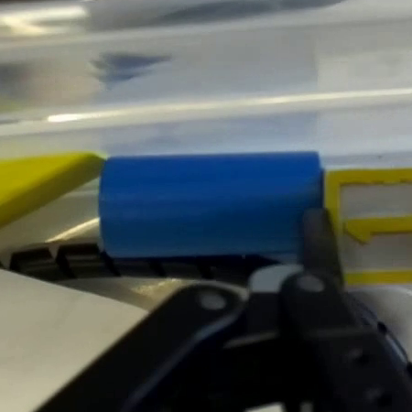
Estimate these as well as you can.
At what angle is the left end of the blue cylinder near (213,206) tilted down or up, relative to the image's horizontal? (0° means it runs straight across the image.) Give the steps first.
Ends: left (98,209); right (324,202)
Result: down by 2°
